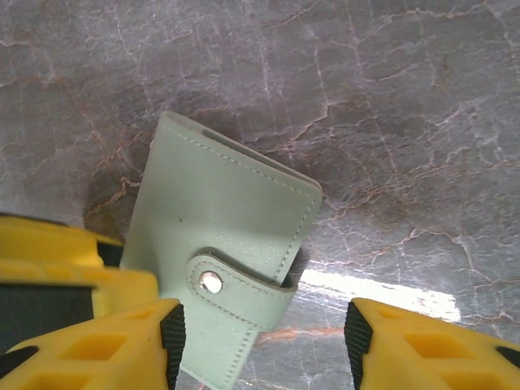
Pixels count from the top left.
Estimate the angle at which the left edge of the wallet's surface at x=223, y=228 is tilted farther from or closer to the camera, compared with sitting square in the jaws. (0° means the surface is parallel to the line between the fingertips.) farther by 16 deg
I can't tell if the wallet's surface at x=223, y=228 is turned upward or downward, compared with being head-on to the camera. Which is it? down
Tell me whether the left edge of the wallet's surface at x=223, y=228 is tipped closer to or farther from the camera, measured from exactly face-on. farther
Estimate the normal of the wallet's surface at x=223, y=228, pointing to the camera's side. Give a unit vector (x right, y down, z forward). [-0.29, 0.20, -0.94]
